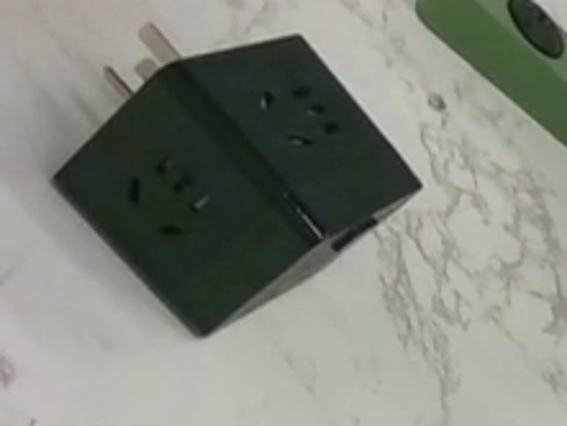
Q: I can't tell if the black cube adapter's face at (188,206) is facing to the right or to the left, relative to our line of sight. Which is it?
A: Left.
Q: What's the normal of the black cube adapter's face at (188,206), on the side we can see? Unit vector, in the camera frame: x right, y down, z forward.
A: [-0.55, 0.33, -0.77]
